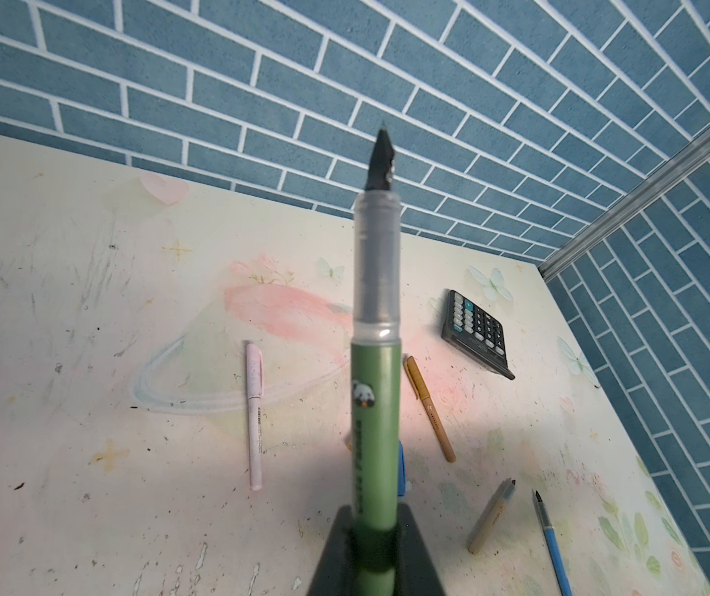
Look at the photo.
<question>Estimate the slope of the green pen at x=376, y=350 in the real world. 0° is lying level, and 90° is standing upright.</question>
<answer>35°</answer>
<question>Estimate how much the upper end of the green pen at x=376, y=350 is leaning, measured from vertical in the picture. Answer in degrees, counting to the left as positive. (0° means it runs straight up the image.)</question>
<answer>-1</answer>
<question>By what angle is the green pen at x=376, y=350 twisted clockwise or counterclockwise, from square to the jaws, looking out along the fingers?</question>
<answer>2° clockwise</answer>
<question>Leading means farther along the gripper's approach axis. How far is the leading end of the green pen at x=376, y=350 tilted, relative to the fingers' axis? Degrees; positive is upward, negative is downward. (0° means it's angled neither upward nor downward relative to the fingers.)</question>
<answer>67</answer>
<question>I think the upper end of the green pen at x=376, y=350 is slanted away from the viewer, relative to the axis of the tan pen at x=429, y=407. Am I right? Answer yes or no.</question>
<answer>No</answer>
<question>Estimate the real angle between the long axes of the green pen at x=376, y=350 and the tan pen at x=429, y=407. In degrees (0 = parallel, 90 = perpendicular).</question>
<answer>34°</answer>
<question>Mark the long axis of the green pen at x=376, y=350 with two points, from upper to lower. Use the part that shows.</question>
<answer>x=380, y=128 and x=370, y=595</answer>
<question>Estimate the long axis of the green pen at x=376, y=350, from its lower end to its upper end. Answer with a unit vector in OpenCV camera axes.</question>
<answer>[0.02, -1.00, 0.01]</answer>
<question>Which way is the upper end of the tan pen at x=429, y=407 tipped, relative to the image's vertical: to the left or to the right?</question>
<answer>To the left</answer>
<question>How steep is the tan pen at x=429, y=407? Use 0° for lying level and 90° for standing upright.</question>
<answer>2°</answer>
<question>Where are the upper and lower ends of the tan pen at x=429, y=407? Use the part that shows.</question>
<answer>x=406, y=357 and x=453, y=461</answer>
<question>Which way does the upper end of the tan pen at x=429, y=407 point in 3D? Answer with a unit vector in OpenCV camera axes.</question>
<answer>[-0.39, -0.84, 0.39]</answer>
